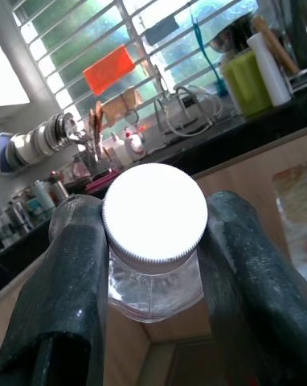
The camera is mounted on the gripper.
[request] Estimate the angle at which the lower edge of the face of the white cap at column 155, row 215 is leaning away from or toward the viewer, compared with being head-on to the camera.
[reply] 27° toward.
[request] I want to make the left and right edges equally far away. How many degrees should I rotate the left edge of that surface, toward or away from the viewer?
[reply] Turn it 3° away from the viewer.
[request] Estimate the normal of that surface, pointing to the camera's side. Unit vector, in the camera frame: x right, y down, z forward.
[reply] [0.04, -0.52, -0.86]
